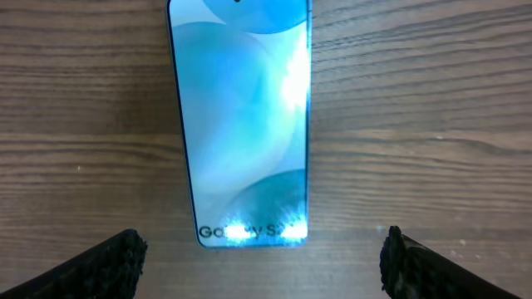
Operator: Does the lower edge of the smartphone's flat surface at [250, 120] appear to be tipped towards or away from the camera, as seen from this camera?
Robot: away
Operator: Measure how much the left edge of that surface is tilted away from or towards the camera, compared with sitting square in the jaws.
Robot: 0 degrees
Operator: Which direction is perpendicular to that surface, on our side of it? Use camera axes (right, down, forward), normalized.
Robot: x=-0.01, y=0.30, z=-0.95
